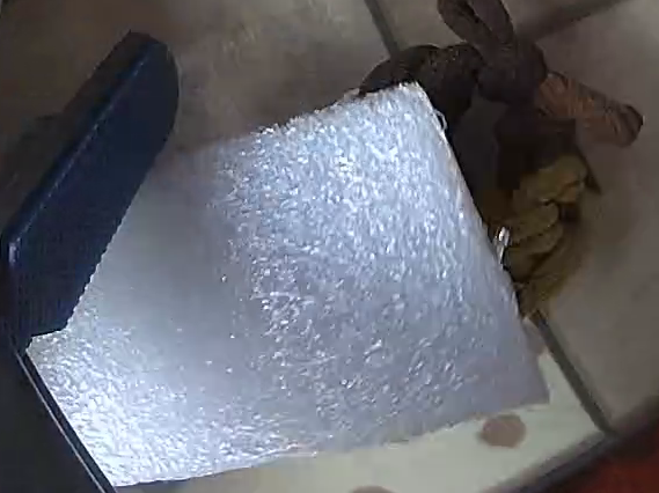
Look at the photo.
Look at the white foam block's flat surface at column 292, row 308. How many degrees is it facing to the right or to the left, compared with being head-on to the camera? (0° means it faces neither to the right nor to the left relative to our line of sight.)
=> 12 deg left
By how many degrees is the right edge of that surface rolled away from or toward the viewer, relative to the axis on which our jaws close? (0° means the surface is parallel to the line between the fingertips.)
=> 1 deg away
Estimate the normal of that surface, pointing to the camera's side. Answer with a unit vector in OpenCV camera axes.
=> [-0.16, -0.05, -0.99]
